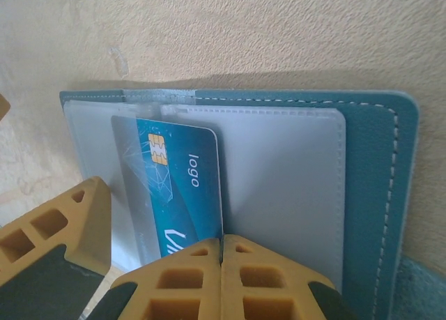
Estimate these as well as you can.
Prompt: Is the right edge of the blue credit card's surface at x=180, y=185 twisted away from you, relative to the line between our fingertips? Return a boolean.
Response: false

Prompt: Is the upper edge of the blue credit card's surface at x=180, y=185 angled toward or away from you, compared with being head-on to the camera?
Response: toward

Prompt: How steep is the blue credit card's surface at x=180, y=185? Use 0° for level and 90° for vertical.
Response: 2°

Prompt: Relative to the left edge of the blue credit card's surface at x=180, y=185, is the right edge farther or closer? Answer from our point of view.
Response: closer

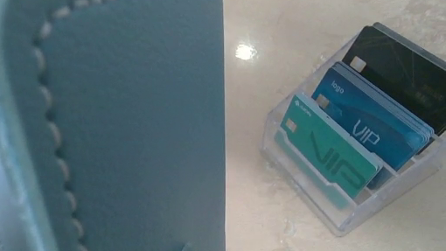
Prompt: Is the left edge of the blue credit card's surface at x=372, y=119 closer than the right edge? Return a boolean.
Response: false

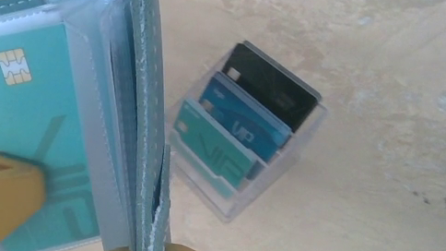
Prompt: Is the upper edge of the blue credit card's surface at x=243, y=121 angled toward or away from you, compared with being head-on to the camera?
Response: toward

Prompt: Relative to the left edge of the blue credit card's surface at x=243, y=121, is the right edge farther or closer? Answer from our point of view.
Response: closer

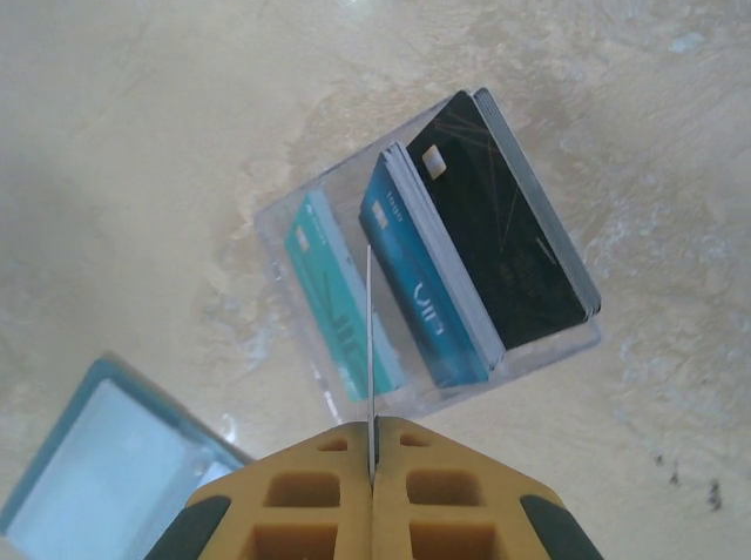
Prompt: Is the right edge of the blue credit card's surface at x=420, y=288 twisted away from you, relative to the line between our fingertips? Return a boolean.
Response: false

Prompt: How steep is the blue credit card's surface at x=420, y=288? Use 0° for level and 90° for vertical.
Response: 66°

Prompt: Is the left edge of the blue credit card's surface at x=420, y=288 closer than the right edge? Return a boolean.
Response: false

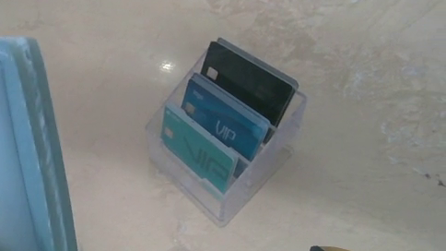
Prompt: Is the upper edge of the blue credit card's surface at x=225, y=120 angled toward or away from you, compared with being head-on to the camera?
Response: toward

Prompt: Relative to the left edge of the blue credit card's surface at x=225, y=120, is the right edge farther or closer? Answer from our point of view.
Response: closer

